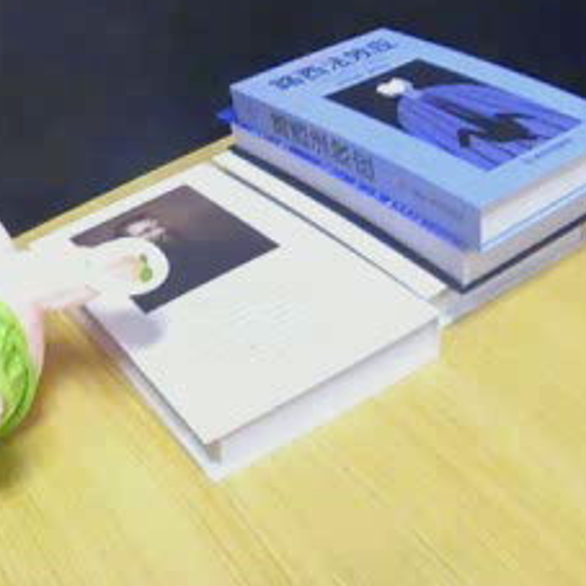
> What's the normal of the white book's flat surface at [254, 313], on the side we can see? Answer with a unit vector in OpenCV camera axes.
x=-0.12, y=-0.76, z=-0.64
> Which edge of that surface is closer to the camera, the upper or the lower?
the lower edge
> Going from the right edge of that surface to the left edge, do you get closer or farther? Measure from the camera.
farther
